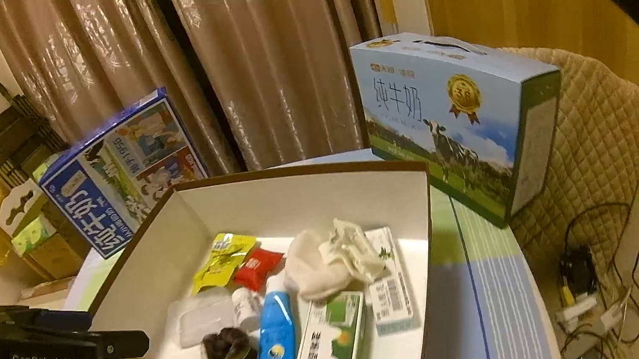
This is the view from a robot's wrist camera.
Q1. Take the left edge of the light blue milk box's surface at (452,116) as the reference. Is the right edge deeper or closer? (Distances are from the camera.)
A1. closer

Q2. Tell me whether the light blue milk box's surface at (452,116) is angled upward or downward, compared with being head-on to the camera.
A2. down

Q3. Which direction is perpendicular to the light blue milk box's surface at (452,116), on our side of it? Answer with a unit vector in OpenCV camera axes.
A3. [-0.81, 0.47, -0.34]

